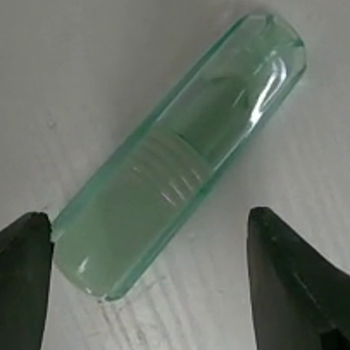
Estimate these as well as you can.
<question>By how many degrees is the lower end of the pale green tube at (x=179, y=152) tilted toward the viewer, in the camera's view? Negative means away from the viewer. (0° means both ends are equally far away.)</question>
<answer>-11</answer>
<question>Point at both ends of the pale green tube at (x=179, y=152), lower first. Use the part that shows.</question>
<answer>(x=70, y=279) and (x=288, y=24)</answer>
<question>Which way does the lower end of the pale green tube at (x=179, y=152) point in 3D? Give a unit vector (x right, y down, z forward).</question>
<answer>x=-0.64, y=0.74, z=0.21</answer>
